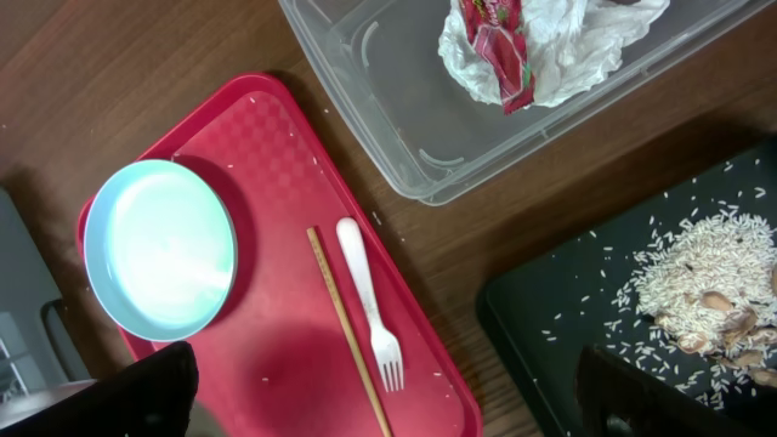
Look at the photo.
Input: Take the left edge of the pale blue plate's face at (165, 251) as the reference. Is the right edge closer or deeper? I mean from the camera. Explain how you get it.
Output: Normal (right, down, forward): (-0.23, 0.04, -0.97)
Result: Closer.
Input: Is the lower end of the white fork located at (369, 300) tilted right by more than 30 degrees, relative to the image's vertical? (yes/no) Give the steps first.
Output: Ends: lower (398, 389); upper (343, 218)
Result: No.
